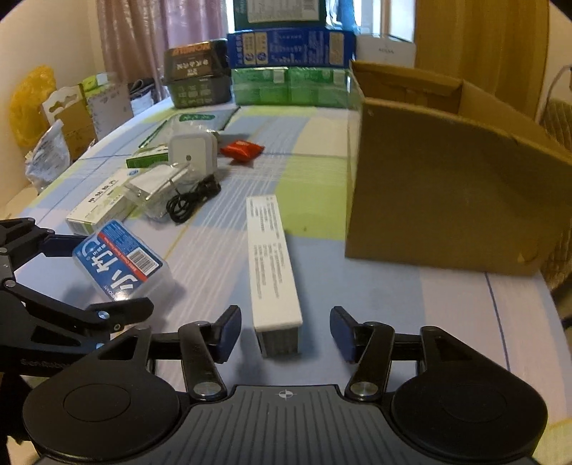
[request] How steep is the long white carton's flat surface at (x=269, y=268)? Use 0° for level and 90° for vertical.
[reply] 2 degrees
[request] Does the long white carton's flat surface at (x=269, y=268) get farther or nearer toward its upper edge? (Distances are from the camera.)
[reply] Farther
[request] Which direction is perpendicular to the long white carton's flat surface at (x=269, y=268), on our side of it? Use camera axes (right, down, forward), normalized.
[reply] (-0.03, -0.77, -0.64)
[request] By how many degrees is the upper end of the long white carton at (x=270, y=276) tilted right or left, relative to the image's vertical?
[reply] Left by 8 degrees
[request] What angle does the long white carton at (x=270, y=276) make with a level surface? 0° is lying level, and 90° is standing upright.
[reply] 0 degrees
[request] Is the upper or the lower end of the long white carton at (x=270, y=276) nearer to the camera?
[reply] Lower
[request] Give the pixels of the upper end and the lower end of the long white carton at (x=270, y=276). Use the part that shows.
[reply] (x=259, y=195) and (x=282, y=357)
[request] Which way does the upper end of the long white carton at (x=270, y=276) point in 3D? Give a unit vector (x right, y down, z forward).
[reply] (-0.14, -0.65, 0.74)
